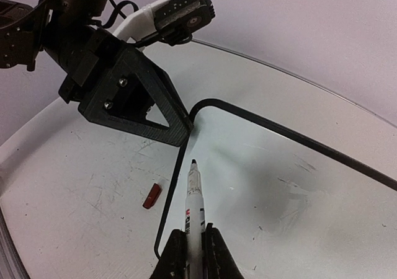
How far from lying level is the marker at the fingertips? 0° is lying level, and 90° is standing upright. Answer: 21°
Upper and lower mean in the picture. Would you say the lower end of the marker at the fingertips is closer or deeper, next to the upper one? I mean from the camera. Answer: closer
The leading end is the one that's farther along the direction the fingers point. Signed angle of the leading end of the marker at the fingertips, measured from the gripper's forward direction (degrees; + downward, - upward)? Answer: -1
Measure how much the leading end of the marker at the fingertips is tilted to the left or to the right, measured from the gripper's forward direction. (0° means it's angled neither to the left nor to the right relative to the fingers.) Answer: 0°
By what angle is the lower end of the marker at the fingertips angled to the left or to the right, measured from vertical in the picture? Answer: to the right by 1°
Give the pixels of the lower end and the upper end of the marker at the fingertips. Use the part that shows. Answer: column 195, row 278 and column 194, row 159
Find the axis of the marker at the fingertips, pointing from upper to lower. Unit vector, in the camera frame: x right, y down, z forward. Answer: [0.02, 0.49, -0.87]
